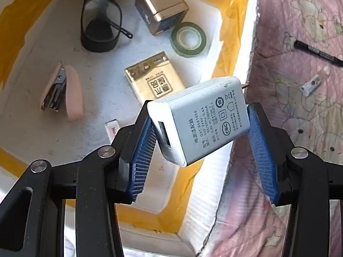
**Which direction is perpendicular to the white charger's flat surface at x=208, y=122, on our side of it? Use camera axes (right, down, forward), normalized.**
(0.47, 0.08, -0.88)

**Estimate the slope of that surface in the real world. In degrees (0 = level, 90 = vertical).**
17°

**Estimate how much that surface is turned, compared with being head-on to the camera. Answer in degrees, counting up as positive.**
-3

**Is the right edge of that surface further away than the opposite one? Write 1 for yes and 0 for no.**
1

